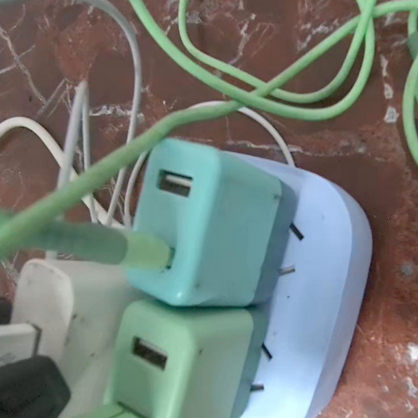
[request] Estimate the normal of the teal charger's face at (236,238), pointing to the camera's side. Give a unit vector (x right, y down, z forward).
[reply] x=0.69, y=0.18, z=-0.70
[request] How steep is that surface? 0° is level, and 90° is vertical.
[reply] 85°.
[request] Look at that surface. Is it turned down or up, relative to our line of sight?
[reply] Down.
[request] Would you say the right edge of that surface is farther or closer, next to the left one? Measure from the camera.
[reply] Farther.
